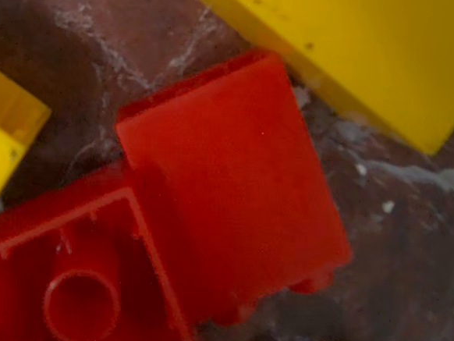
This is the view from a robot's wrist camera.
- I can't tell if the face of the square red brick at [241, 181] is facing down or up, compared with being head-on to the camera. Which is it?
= Down
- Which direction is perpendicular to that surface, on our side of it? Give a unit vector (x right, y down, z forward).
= x=0.19, y=0.29, z=-0.94
